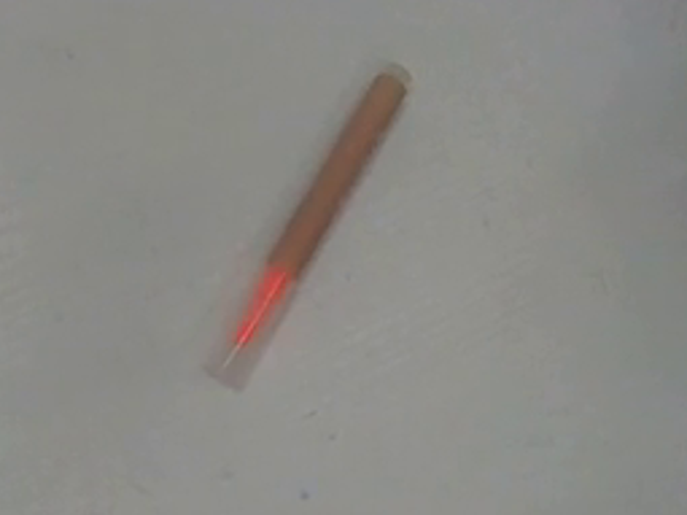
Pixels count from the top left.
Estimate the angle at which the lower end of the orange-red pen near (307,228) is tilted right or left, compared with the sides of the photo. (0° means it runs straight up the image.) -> 30° left
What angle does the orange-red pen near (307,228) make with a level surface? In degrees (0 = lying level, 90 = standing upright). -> 3°
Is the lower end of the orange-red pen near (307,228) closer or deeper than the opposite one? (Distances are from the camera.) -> closer
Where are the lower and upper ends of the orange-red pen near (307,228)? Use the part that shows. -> (221,380) and (399,67)
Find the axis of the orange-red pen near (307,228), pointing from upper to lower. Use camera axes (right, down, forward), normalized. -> [-0.46, 0.83, -0.31]
